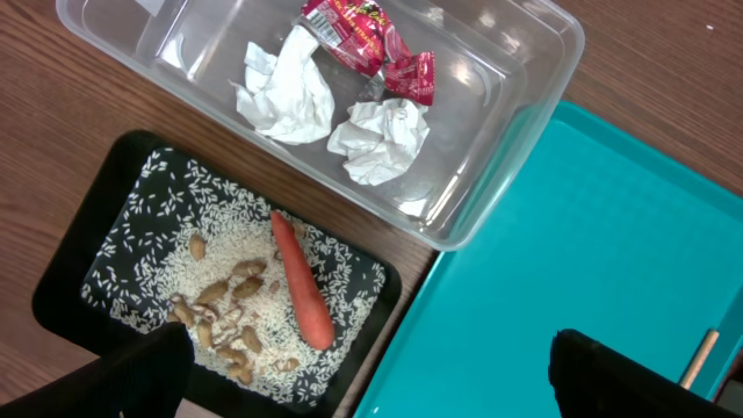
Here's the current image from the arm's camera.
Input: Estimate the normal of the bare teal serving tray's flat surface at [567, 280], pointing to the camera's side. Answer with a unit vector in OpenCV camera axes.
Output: x=0.04, y=0.04, z=-1.00
